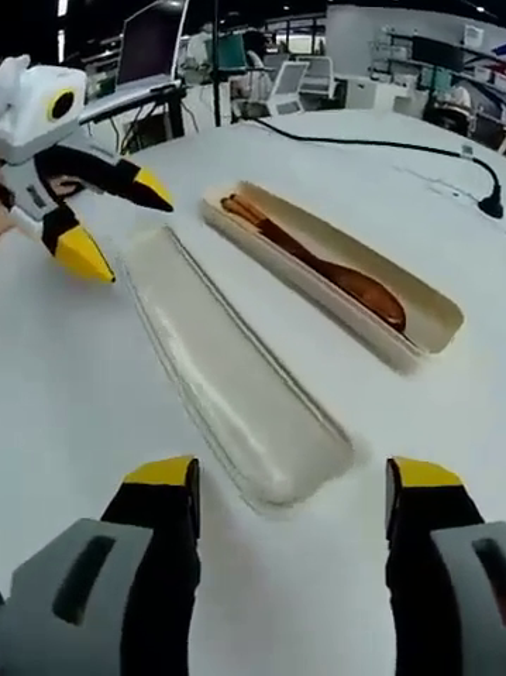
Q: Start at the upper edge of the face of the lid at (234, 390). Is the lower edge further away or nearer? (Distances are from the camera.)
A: nearer
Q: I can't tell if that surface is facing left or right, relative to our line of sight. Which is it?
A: left
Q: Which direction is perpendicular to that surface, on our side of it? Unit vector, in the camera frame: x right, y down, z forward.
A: x=-0.08, y=-0.60, z=-0.80
